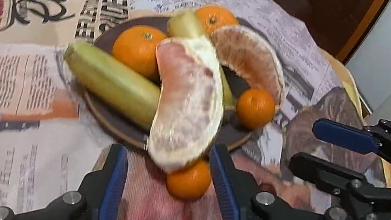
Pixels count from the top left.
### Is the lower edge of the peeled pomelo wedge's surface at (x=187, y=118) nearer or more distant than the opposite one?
Nearer

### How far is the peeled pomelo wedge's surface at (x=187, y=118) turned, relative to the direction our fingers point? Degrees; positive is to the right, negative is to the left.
-2

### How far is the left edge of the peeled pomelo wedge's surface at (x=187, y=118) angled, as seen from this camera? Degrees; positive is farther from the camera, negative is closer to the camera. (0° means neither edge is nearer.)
-3

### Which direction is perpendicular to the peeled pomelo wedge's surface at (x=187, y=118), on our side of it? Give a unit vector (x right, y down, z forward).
x=0.08, y=-0.36, z=-0.93

